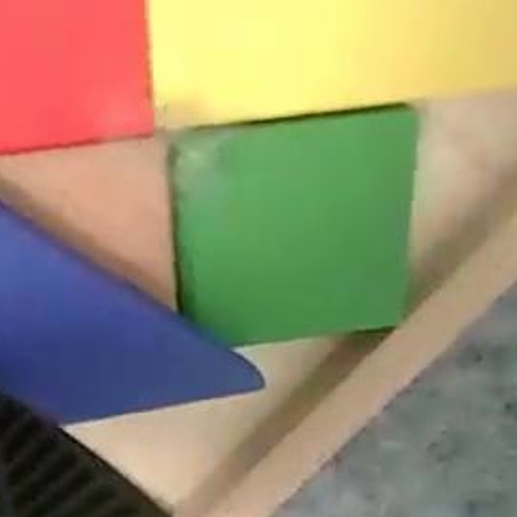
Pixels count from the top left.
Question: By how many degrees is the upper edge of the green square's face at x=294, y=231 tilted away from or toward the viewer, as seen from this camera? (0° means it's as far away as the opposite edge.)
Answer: 19 degrees toward

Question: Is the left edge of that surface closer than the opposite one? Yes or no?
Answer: yes

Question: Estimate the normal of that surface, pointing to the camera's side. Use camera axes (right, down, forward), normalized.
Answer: [0.29, 0.34, -0.89]

